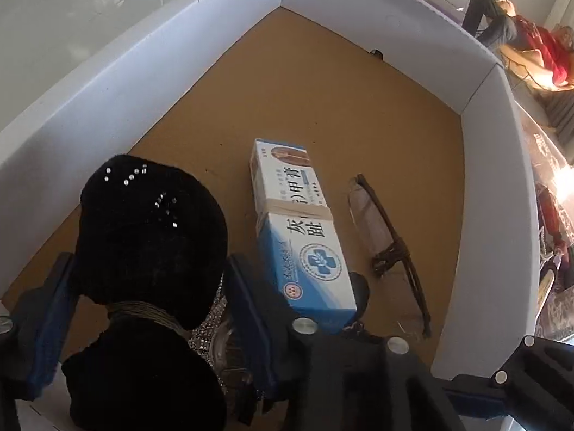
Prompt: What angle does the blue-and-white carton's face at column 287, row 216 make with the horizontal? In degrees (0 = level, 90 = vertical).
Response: 18 degrees

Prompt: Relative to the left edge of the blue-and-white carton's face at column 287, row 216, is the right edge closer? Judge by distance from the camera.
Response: Nope

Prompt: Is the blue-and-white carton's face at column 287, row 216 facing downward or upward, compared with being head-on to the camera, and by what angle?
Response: Up by 45 degrees

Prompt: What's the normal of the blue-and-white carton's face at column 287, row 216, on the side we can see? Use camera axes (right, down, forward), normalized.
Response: (0.36, -0.66, -0.65)

